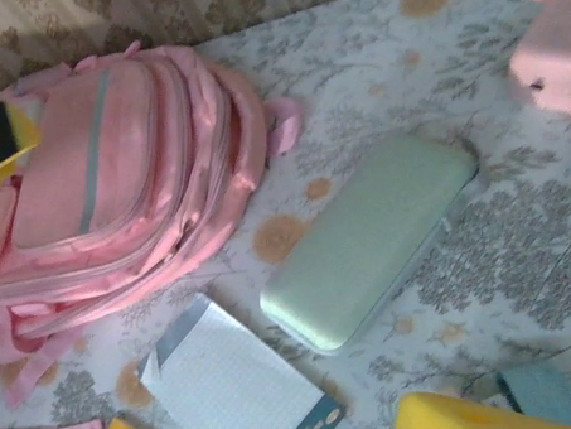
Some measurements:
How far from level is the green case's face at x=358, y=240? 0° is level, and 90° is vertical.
3 degrees
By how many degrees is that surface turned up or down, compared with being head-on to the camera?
Up by 22 degrees
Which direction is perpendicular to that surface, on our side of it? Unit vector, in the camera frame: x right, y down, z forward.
x=-0.25, y=-0.42, z=-0.87
